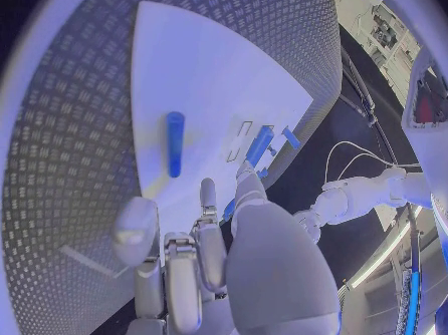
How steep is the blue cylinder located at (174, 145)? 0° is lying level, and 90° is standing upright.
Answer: 1 degree
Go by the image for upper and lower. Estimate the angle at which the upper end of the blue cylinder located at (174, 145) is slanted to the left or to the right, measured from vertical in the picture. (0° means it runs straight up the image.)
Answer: 2 degrees to the right
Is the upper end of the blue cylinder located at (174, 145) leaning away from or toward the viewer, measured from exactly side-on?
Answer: toward the viewer
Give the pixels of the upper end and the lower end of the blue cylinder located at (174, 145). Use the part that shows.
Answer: (176, 111) and (174, 178)
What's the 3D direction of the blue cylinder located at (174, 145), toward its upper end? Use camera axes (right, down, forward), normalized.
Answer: (0.28, -0.69, -0.66)
